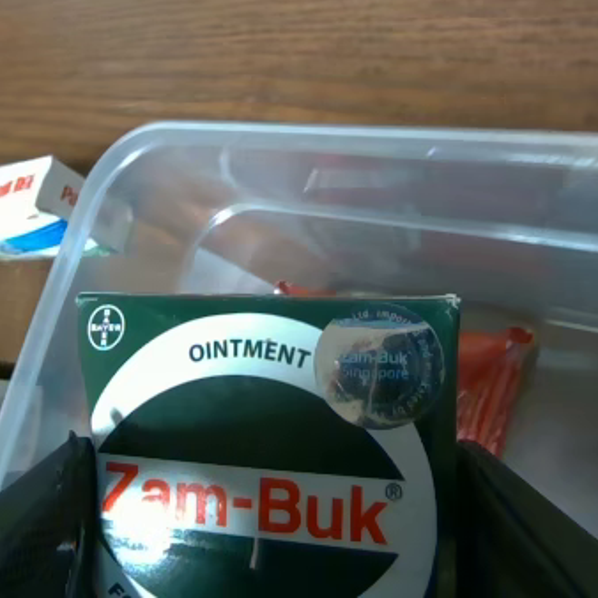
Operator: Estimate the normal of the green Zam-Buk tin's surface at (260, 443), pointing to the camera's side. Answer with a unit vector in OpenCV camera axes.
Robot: (-0.16, -0.05, -0.99)
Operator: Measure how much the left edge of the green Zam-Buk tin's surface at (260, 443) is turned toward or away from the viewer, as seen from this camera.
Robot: 13° away.
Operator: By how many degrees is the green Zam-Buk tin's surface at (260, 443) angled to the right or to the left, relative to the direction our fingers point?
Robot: 13° left.
